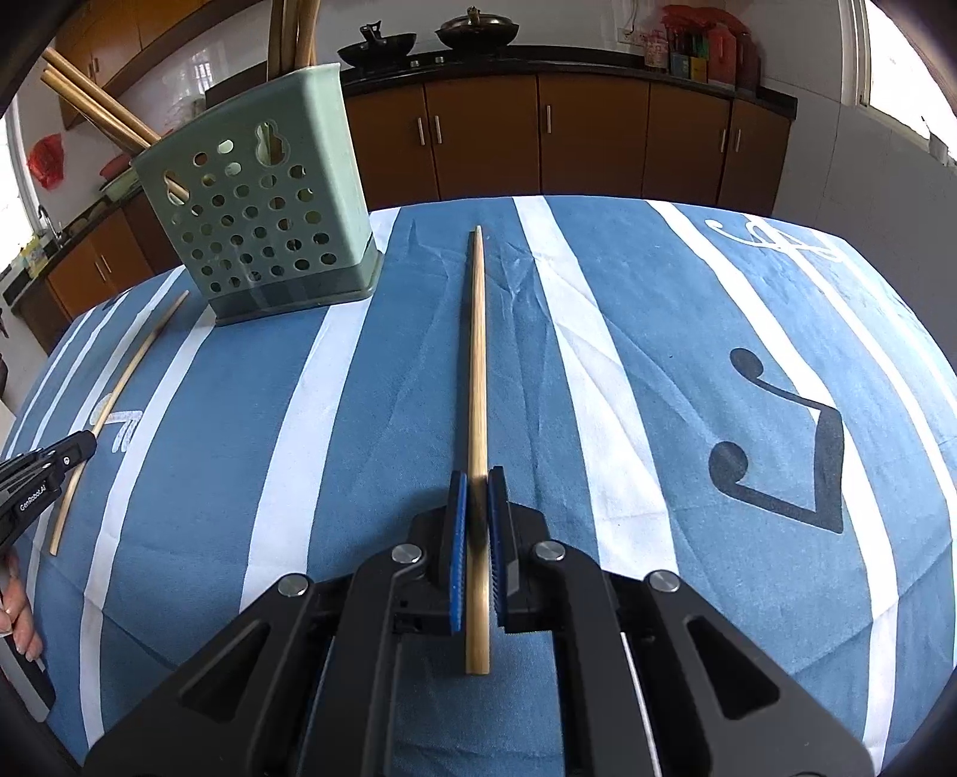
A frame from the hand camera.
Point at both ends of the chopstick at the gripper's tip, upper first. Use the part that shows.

478,226 and 477,674

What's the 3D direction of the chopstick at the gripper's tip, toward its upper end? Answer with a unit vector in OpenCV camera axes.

x=0.00, y=-0.78, z=0.63

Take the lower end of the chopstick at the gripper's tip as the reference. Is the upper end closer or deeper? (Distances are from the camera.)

deeper

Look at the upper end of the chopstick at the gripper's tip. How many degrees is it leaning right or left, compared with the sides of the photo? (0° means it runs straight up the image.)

0°

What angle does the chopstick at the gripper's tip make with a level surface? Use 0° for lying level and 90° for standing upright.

1°

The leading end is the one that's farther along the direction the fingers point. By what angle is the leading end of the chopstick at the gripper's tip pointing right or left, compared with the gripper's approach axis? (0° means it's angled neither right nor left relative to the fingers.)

0°

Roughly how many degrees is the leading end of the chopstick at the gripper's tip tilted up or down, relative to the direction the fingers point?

up by 36°

